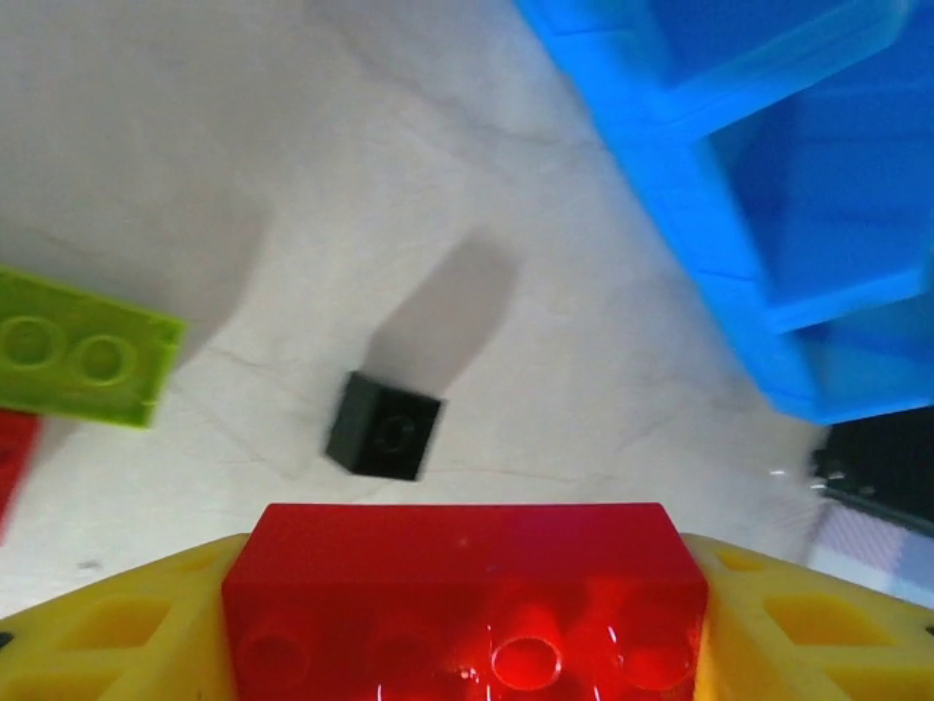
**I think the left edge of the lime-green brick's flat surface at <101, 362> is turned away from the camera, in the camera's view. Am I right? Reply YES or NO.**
NO

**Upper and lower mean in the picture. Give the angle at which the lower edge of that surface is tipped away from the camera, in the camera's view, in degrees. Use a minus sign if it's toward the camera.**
7

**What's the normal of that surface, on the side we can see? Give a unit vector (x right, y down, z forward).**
[0.70, 0.11, -0.71]

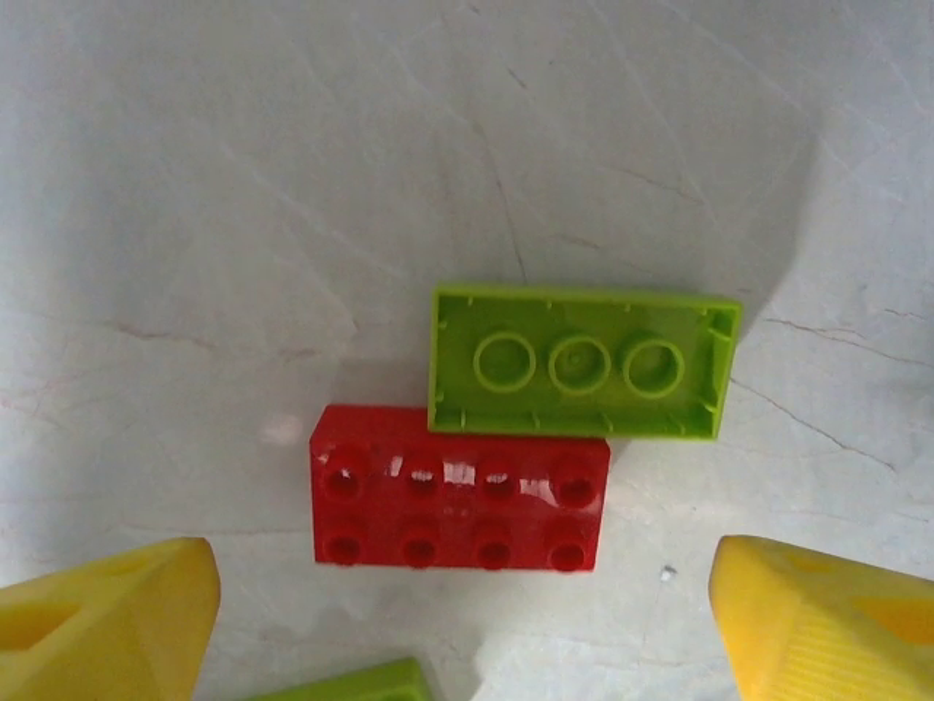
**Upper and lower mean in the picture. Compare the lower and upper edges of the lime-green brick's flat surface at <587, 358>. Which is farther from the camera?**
lower

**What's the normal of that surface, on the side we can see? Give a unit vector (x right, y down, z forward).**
[0.05, 0.23, -0.97]

